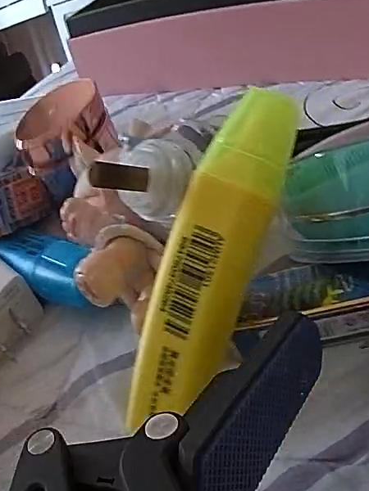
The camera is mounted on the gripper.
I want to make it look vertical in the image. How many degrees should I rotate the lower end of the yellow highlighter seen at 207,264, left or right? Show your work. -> Ends: lower 158,442; upper 281,93
Result: Turn it 19° right.
